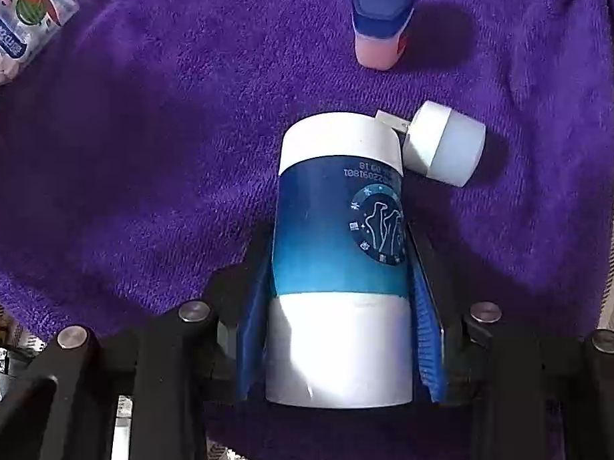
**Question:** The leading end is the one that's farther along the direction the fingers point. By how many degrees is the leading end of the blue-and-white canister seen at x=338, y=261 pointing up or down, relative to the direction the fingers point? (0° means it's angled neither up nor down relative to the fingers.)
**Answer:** 45° up.

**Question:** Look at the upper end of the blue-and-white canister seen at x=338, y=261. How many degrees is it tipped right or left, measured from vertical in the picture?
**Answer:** 2° right.

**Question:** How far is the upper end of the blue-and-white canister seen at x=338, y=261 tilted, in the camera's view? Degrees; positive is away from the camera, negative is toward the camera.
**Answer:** 14

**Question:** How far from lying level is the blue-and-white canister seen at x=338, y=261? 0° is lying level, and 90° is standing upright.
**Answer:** 4°.

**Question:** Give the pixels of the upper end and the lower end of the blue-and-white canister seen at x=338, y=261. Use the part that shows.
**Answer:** x=342, y=112 and x=334, y=408

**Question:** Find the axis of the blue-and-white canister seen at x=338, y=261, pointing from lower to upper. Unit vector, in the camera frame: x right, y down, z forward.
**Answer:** [0.06, -0.96, 0.28]

